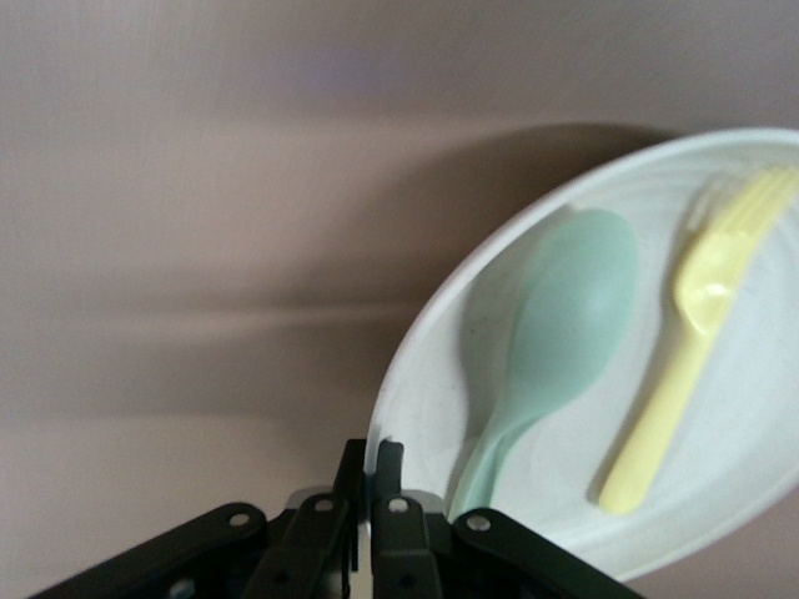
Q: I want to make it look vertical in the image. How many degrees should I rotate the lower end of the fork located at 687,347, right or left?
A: Turn it 22° right.
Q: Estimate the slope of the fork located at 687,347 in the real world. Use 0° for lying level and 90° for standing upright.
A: 4°.
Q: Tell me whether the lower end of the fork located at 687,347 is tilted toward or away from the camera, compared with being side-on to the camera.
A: Away.
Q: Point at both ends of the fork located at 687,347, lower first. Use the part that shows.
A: 619,518 and 759,162
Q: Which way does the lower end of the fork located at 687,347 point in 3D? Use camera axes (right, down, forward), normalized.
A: (-0.06, 0.89, 0.45)
